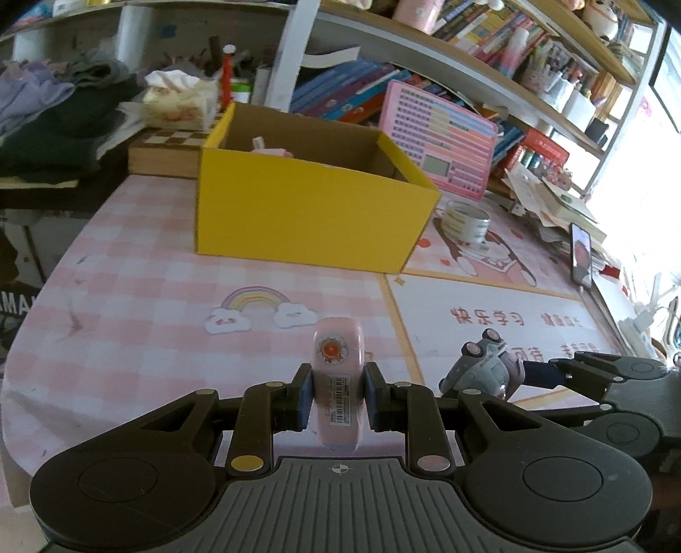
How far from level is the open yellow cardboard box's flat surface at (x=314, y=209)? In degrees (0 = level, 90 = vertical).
89 deg
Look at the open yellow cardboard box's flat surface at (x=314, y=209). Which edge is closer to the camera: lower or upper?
the upper edge
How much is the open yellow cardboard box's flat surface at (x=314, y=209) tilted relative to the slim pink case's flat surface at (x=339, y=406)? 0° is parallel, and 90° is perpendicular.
38 deg
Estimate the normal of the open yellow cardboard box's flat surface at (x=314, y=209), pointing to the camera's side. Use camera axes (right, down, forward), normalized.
[0.17, 0.68, -0.71]
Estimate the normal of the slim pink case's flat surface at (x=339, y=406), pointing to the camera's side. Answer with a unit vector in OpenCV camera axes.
[-0.05, 0.15, -0.99]
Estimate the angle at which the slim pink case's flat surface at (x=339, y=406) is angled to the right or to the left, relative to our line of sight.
to the left by 4 deg
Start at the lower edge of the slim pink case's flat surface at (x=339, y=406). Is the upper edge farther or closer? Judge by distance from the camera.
closer
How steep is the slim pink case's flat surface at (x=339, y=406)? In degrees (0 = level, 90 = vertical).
61 deg
